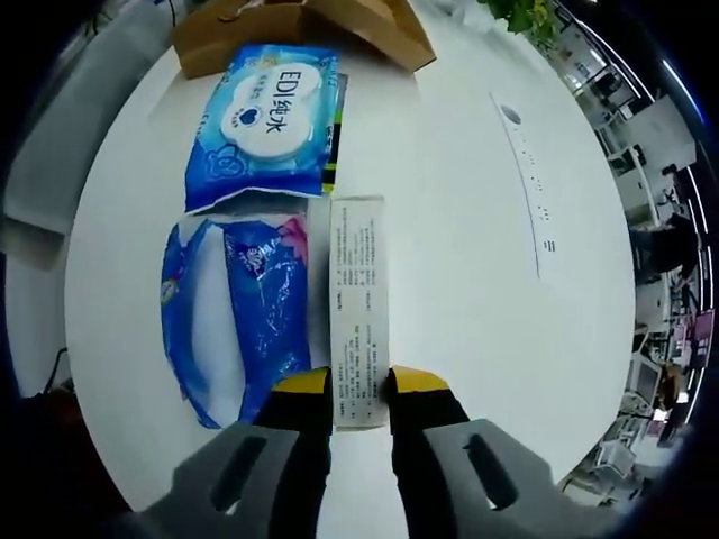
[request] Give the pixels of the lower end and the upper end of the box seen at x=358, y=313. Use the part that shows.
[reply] x=359, y=427 and x=357, y=198
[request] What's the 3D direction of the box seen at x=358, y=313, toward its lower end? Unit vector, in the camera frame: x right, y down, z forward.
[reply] x=0.01, y=0.99, z=-0.16
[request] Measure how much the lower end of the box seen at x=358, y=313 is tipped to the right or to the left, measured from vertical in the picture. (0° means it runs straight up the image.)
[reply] 1° right
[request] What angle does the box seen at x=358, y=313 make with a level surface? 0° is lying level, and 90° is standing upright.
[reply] 1°
